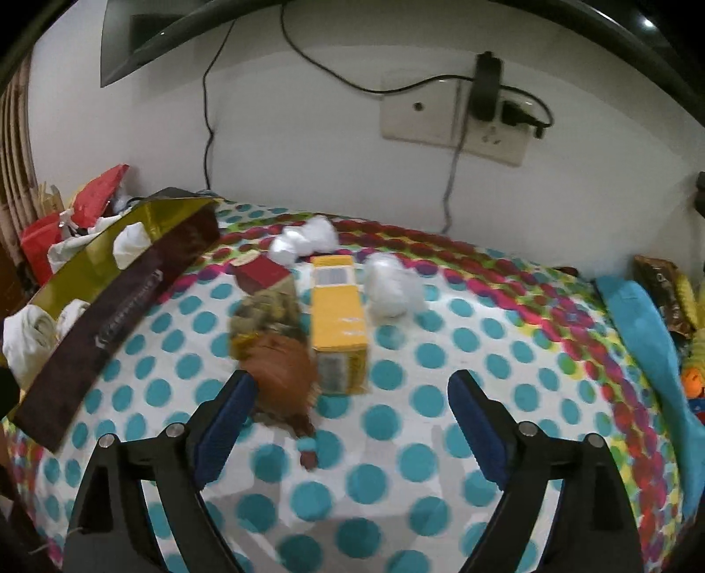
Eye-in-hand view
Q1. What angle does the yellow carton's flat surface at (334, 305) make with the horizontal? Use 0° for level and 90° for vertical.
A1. 1 degree.

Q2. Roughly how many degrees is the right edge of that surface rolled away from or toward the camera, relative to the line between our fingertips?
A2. Away by 2 degrees.

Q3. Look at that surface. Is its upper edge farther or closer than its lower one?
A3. Farther.

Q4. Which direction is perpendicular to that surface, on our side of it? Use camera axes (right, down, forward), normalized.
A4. (0.04, -0.76, -0.64)

